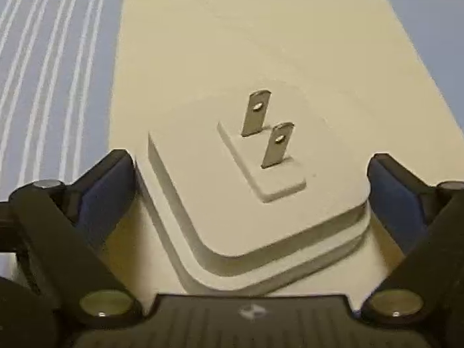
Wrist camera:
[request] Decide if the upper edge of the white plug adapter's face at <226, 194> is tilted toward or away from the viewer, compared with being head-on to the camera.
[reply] Away
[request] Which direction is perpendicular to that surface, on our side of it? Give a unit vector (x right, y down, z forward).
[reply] x=0.08, y=-0.48, z=-0.87
